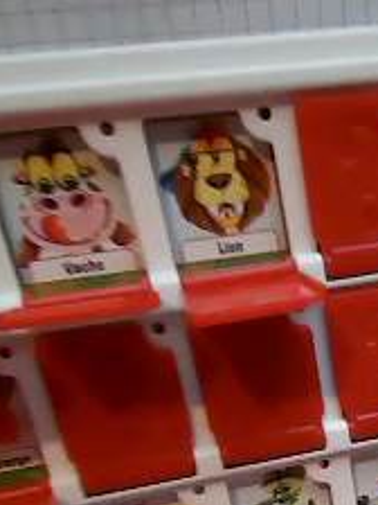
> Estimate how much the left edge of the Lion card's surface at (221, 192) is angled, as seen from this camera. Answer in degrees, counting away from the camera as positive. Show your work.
Normal (right, down, forward): (0.07, 0.14, -0.99)
Result: -6
